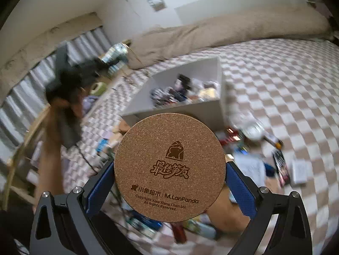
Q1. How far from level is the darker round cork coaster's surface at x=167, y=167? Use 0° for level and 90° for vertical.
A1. 38 degrees.

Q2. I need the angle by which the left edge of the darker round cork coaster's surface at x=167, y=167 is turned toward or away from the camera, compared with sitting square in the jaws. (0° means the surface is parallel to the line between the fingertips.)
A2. 0 degrees.

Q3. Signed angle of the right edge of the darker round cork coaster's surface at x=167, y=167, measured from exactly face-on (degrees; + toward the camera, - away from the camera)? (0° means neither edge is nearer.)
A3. 1

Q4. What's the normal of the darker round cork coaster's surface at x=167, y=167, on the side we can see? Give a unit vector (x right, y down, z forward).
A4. [0.00, -0.24, -0.97]

